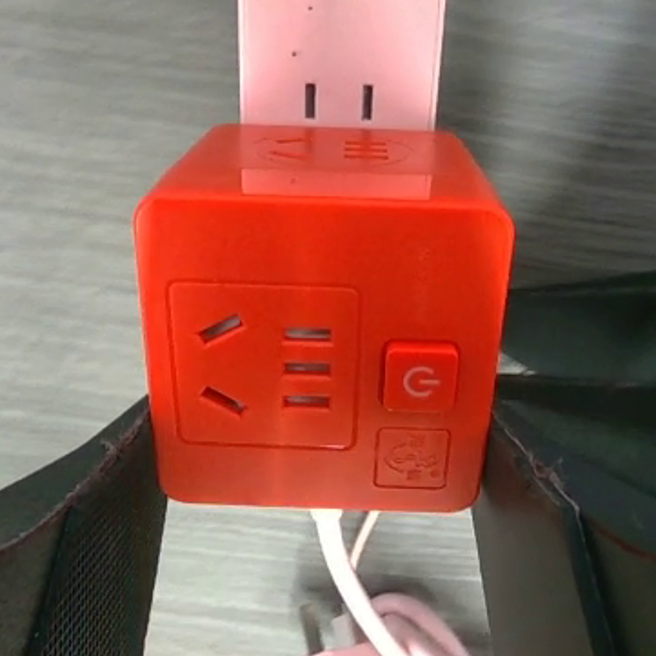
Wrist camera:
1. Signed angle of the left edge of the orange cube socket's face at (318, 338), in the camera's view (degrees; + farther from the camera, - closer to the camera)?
3
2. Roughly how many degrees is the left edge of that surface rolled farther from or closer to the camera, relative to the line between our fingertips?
farther by 2°
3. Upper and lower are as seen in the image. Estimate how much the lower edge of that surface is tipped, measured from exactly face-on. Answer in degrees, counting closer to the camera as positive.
-24
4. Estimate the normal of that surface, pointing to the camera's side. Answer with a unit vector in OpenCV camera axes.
x=-0.04, y=0.39, z=-0.92
